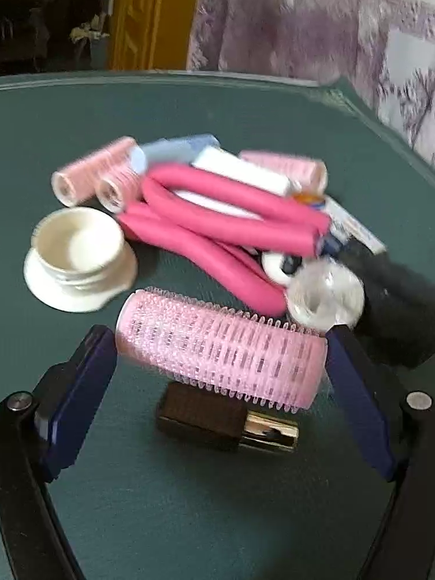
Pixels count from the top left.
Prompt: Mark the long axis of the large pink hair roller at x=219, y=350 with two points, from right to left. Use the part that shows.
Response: x=321, y=378 and x=119, y=315

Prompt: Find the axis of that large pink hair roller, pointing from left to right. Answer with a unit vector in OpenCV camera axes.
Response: [0.94, 0.27, -0.20]

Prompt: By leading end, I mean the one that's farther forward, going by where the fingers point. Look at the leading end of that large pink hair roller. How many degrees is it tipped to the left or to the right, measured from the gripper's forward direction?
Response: 73° left

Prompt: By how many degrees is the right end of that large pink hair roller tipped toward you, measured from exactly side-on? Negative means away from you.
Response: 9

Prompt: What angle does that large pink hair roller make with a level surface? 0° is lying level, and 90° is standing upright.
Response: 9°

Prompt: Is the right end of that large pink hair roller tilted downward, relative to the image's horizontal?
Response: Yep

